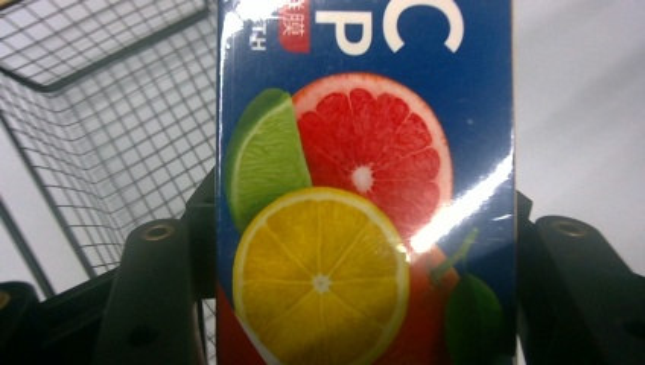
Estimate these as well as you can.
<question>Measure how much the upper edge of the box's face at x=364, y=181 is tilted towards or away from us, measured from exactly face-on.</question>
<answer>3 degrees away from us</answer>
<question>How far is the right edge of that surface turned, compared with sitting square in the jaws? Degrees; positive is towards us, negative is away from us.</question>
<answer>1</answer>
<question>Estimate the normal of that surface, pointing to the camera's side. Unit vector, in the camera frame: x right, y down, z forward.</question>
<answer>x=-0.02, y=-0.05, z=-1.00</answer>
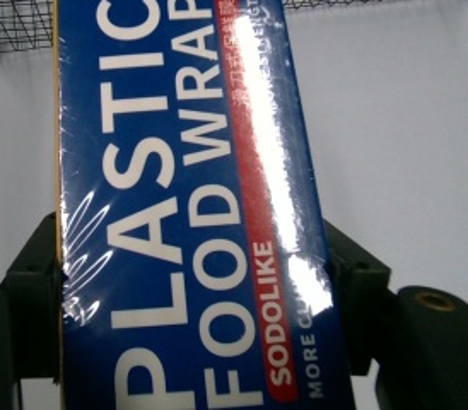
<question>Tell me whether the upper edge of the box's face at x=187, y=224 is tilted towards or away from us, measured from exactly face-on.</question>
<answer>away from us</answer>
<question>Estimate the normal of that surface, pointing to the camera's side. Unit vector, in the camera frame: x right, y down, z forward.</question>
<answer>x=0.21, y=-0.26, z=-0.94</answer>
